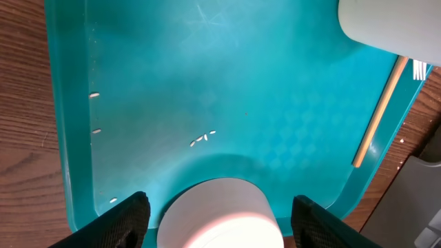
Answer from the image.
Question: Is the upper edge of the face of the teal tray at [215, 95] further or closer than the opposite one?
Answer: closer

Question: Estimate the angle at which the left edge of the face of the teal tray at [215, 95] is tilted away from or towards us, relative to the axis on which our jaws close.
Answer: 15 degrees towards us

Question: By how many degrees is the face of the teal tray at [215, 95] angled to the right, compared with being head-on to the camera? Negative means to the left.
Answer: 14

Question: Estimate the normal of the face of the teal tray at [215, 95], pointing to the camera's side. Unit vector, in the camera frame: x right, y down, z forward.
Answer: x=0.26, y=0.42, z=-0.87

